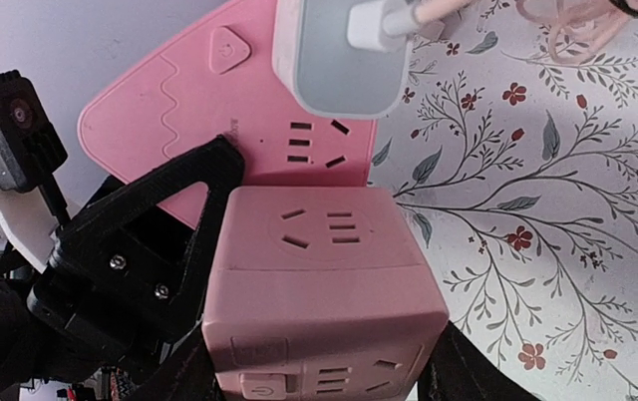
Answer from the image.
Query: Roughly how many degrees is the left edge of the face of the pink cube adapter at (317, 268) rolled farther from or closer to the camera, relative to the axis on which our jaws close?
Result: Closer by 6 degrees.
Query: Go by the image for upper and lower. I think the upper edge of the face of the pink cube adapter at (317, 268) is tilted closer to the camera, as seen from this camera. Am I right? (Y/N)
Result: N
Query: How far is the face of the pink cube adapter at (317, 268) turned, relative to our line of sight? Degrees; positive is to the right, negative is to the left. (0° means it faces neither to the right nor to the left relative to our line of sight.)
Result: 6
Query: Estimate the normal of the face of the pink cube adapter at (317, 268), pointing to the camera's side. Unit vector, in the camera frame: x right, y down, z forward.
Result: x=0.07, y=-0.82, z=-0.57
